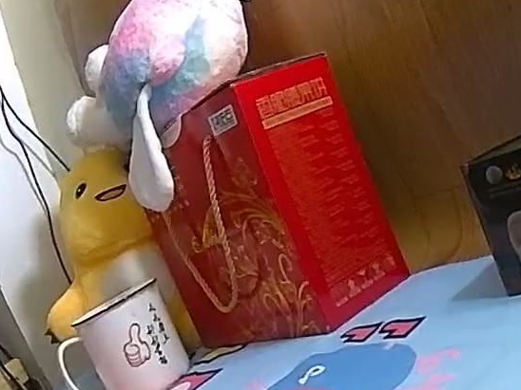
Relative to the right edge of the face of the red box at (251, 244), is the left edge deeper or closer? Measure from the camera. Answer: Deeper.
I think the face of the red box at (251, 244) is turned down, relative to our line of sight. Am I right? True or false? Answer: True.
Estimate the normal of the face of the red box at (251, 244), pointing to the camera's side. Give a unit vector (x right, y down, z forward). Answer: [-0.74, 0.33, -0.59]
